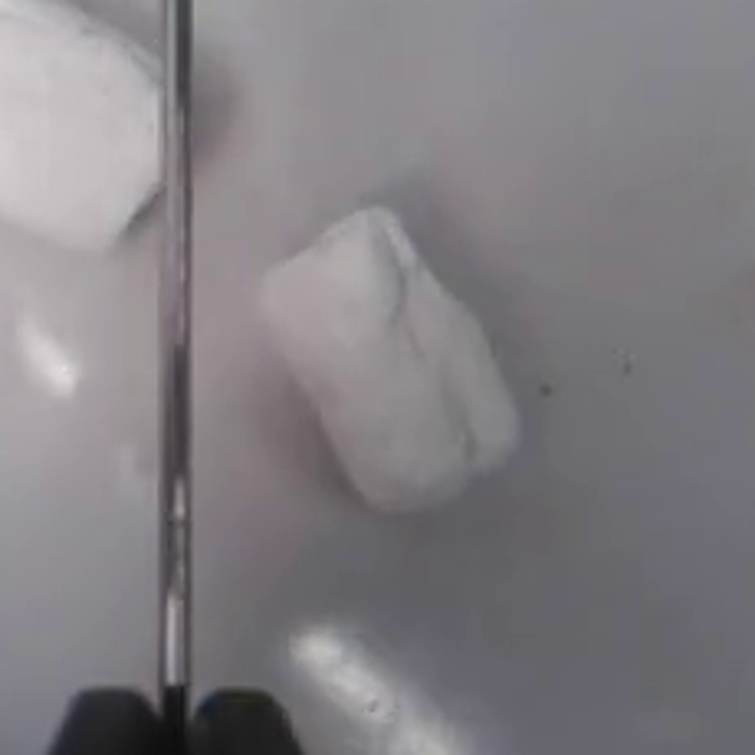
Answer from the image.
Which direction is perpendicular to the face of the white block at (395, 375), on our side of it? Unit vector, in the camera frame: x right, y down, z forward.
[0.43, -0.24, -0.87]
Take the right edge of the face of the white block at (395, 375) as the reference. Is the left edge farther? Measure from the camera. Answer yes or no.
No.
